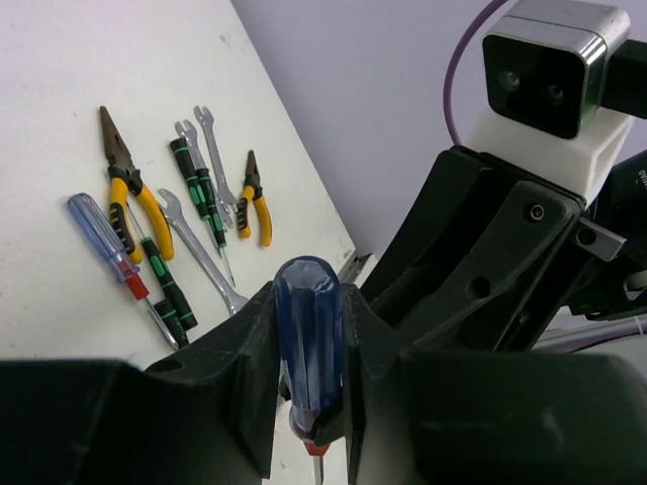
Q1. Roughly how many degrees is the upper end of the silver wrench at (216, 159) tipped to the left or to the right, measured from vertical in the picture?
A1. 15 degrees left

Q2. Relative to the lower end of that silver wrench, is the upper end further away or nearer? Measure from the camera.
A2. Further away

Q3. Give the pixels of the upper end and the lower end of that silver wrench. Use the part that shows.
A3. (201, 105) and (229, 211)

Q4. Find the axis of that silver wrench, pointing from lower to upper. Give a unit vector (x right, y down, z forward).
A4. x=-0.29, y=-0.94, z=0.18

